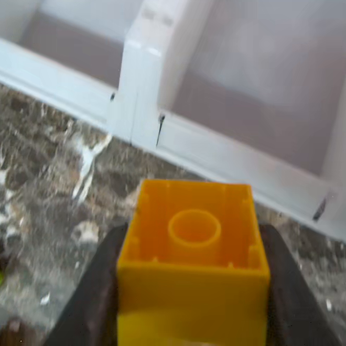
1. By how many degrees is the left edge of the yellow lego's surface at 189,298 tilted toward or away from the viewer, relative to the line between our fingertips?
Away by 6 deg.
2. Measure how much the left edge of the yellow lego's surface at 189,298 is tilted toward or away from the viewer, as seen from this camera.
Away by 7 deg.
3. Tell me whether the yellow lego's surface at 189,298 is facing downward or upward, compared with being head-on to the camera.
Down.
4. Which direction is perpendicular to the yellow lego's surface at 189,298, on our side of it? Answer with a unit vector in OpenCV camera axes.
[-0.12, 0.52, -0.85]
